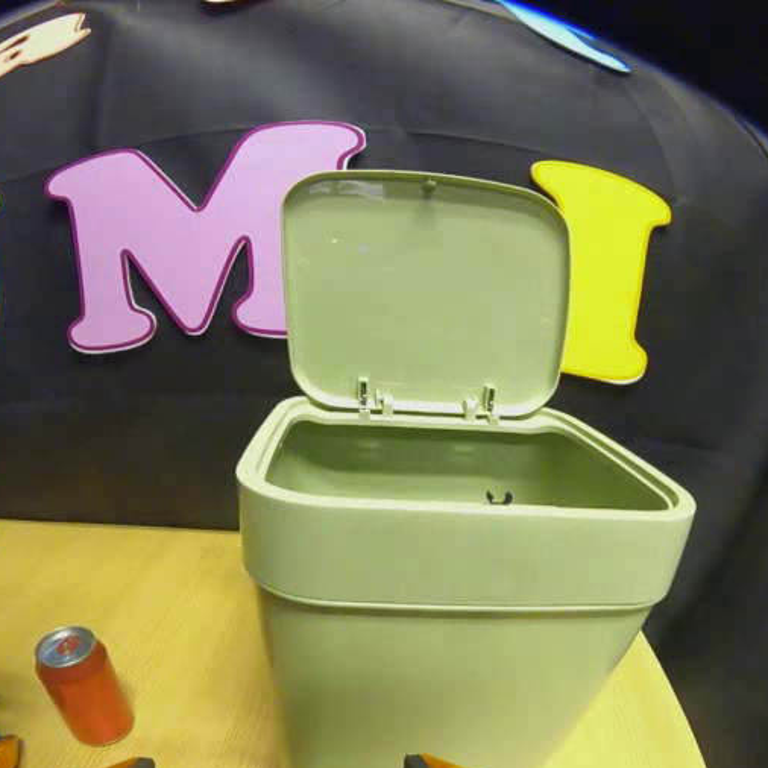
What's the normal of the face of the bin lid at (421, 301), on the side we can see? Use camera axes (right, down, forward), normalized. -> x=0.04, y=0.18, z=-0.98
